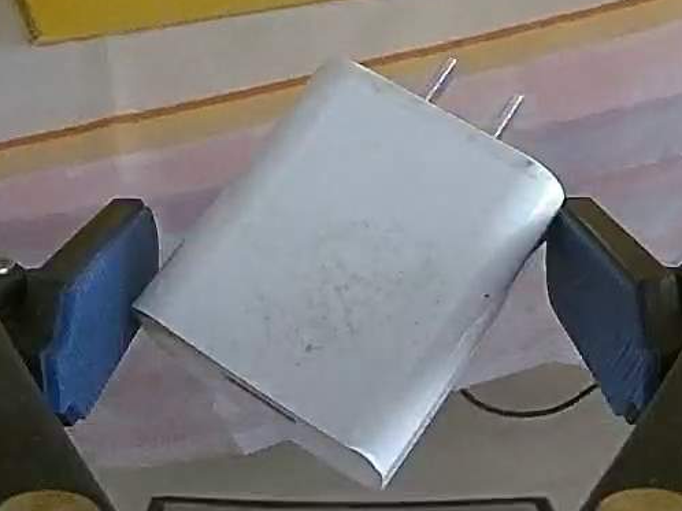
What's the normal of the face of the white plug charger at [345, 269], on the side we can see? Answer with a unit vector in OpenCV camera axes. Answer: x=0.01, y=-0.31, z=-0.95
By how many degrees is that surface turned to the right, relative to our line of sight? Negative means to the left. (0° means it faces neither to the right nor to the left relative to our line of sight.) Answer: 1
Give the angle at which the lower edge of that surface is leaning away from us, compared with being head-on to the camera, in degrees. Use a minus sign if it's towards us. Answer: -17
